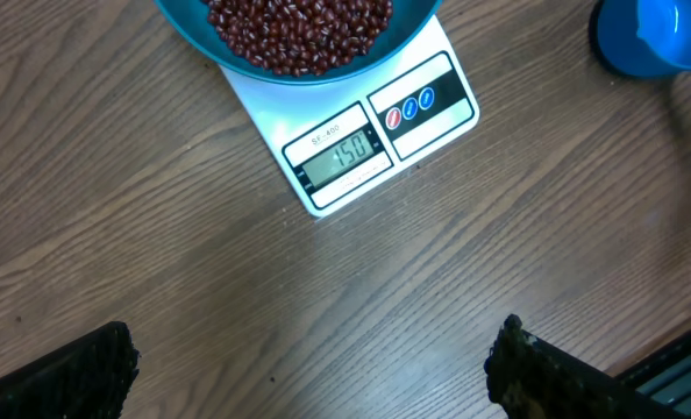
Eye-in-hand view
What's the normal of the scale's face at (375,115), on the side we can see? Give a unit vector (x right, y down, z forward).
x=0.18, y=0.20, z=-0.96
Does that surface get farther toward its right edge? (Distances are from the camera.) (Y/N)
Y
